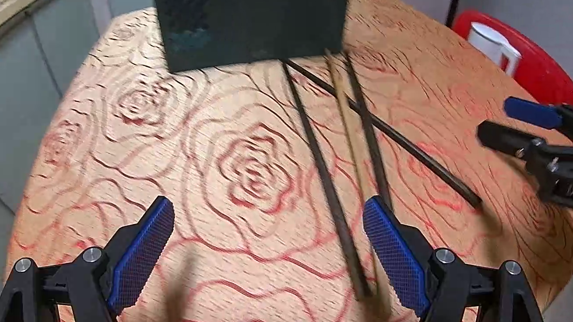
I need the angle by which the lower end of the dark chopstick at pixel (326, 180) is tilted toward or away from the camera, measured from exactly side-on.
toward the camera by 42°

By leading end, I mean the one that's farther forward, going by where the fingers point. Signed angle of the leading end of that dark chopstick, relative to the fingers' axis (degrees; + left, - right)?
8

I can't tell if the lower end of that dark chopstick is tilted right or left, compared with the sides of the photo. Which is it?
right

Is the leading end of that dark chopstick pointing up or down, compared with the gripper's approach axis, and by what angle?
up by 27°

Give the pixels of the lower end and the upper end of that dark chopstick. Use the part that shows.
(363, 299) and (282, 61)

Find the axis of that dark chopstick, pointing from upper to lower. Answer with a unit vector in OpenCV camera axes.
[0.19, 0.75, -0.63]

